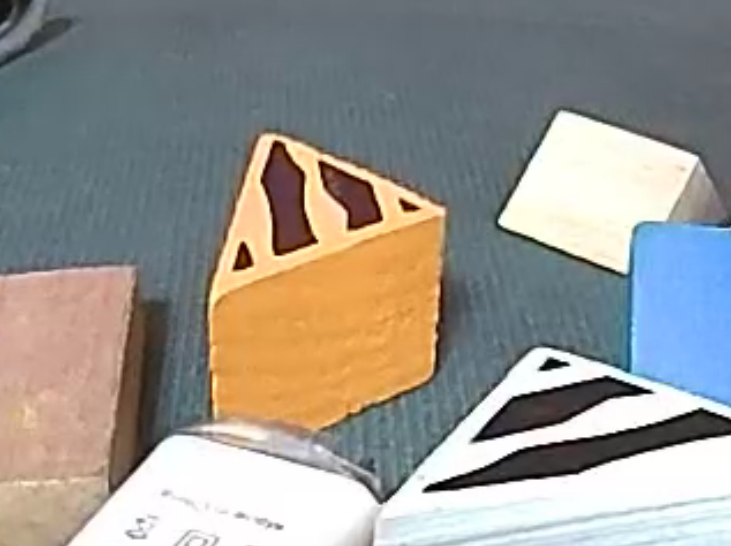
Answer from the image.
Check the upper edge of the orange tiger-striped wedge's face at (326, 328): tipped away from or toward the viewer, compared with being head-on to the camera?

Toward.

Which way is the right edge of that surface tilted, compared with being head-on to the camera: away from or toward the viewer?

Away.

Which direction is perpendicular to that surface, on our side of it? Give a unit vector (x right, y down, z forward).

(0.67, 0.36, -0.65)

